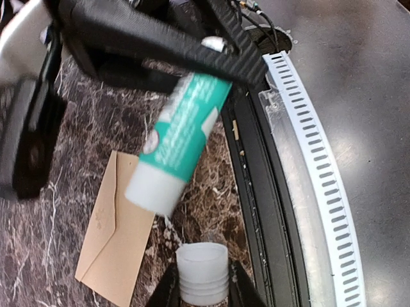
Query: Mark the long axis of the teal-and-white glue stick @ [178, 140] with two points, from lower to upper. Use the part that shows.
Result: [146, 209] and [211, 72]
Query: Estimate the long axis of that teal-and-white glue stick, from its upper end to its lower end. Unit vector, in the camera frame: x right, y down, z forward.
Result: [-0.40, 0.90, -0.17]
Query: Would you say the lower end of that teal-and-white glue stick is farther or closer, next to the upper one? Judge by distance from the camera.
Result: closer
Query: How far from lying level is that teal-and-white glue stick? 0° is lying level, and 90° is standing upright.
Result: 3°
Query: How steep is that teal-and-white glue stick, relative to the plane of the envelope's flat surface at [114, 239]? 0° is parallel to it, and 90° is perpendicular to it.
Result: 3°
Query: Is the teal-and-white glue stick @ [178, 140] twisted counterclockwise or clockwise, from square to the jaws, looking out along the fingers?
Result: clockwise
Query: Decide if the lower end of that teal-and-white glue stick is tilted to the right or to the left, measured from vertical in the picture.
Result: to the left
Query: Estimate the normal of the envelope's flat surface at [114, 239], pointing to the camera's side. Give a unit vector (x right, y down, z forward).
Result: [-0.25, -0.35, -0.90]
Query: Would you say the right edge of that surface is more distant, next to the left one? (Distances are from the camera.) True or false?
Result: false
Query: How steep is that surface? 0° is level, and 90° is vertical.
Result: 1°
